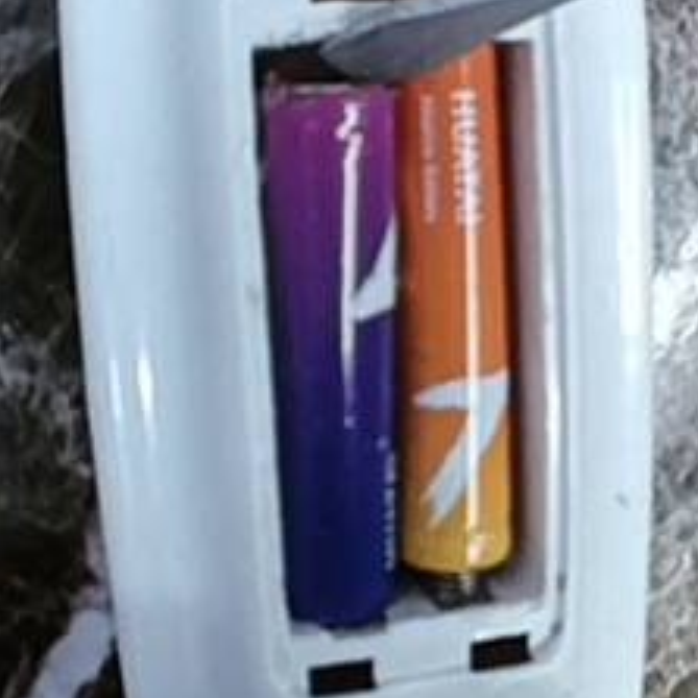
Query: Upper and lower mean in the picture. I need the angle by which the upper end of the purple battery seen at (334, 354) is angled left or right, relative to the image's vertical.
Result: Left by 2 degrees.
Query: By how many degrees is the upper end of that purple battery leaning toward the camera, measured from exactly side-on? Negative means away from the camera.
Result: 12
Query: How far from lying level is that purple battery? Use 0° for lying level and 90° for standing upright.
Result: 1 degree.
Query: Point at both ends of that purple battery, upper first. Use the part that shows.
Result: (324, 84) and (344, 624)
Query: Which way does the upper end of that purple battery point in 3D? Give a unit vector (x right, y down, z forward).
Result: x=-0.03, y=-0.98, z=-0.19
